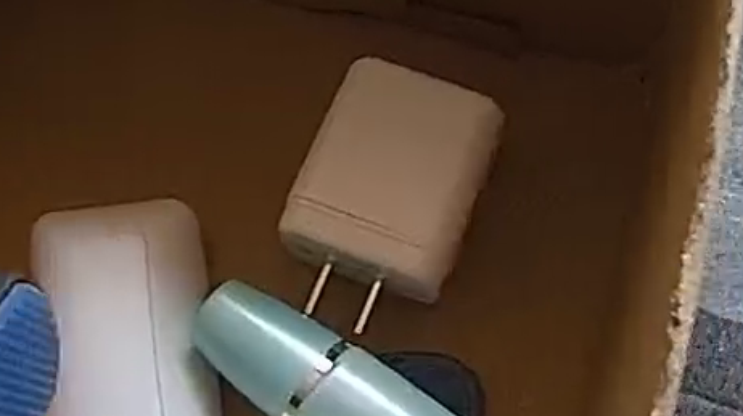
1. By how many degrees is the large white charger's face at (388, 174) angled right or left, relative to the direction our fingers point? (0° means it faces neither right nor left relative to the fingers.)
Right by 1°.
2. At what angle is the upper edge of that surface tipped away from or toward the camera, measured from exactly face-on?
Away by 20°.
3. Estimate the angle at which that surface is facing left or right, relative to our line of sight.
Left by 3°.
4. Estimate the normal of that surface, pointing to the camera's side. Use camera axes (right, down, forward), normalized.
(-0.07, -0.31, -0.95)
